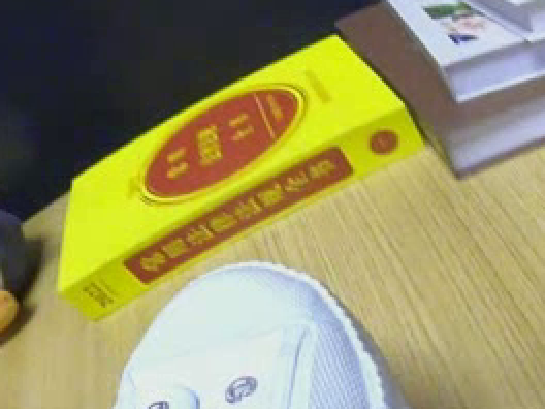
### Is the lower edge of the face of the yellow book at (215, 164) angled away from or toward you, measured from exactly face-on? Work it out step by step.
Normal (right, down, forward): x=-0.47, y=-0.69, z=-0.55
Result: Toward me

